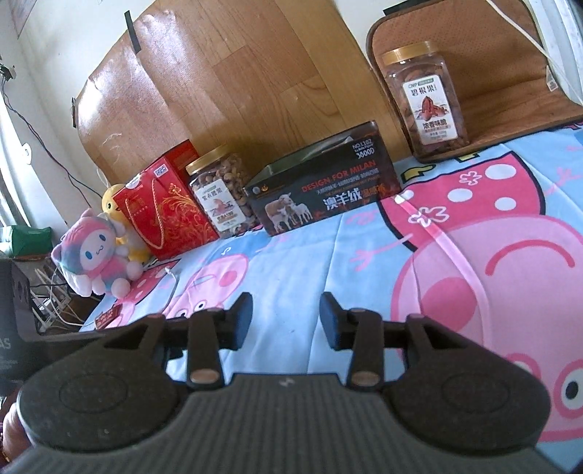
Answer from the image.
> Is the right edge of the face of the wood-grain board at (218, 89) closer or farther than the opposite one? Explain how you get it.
Normal (right, down, forward): (-0.22, 0.58, -0.78)
Result: closer
